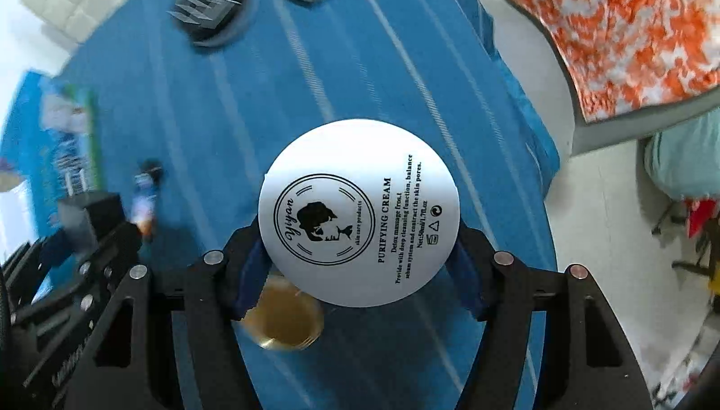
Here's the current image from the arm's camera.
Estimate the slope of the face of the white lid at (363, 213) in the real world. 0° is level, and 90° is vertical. 8°
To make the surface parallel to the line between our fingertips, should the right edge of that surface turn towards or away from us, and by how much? turn it away from us by 1°
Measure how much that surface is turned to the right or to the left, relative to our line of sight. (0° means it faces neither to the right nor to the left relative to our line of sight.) 0°
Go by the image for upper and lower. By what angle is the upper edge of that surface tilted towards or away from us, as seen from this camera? towards us by 17°
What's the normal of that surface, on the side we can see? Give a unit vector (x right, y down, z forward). x=0.00, y=0.26, z=-0.97
